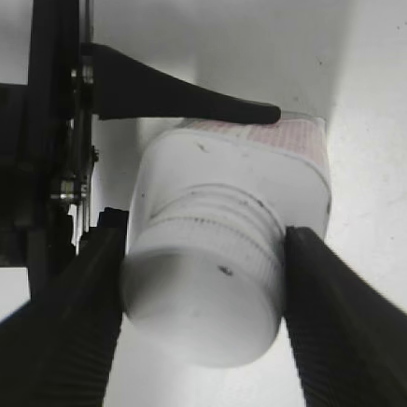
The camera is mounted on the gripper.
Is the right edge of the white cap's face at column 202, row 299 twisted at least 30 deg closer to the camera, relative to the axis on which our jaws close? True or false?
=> false
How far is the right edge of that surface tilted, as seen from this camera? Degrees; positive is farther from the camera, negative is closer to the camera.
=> -15
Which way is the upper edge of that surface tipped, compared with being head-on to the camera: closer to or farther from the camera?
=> closer
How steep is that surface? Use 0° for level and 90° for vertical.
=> 2 deg
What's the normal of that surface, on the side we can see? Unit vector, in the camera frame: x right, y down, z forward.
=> (-0.21, 0.38, -0.90)
